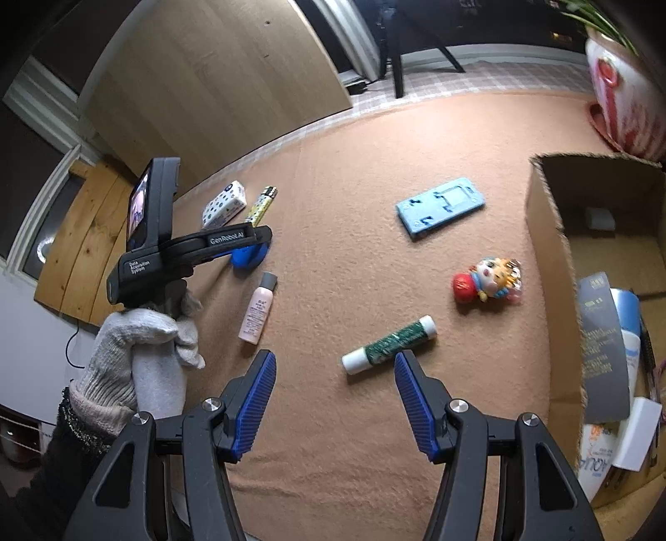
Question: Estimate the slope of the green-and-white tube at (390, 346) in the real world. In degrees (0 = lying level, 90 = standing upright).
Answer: 0 deg

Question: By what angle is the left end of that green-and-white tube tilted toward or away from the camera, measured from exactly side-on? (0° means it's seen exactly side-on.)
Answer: 9 deg away from the camera

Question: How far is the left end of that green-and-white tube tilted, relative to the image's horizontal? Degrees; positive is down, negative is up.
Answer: 27

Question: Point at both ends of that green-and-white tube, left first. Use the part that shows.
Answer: (344, 368) and (434, 322)

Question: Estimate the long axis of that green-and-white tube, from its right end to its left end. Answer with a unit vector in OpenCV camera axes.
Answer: [-0.84, 0.50, 0.20]

